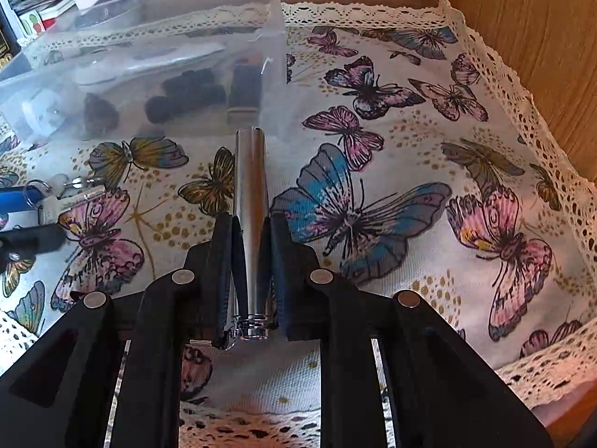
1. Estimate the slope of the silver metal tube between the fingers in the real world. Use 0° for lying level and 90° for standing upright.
2°
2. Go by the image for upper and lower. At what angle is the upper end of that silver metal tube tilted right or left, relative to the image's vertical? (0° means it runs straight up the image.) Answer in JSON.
{"direction": "left", "degrees": 2}
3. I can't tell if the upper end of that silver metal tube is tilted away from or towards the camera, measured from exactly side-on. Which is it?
away
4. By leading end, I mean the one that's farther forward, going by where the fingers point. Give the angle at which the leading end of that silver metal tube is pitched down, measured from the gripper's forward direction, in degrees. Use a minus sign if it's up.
-35
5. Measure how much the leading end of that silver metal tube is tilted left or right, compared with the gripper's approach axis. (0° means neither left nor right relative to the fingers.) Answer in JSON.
{"direction": "left", "degrees": 2}
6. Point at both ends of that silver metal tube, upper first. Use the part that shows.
(248,127) and (257,339)
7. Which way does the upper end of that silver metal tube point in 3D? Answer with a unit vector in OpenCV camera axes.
x=-0.13, y=-0.90, z=0.43
